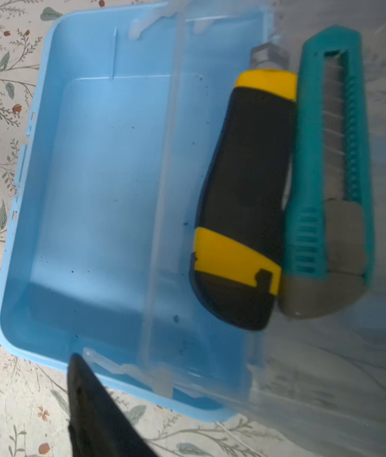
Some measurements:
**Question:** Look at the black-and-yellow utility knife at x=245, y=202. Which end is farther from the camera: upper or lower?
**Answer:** Upper.

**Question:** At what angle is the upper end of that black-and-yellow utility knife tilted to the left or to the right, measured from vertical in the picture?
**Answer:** 8° right.

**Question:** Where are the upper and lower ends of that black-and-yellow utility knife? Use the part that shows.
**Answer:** x=263, y=67 and x=228, y=324

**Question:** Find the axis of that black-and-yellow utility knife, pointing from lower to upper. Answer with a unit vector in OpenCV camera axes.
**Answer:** (0.14, -0.95, 0.28)

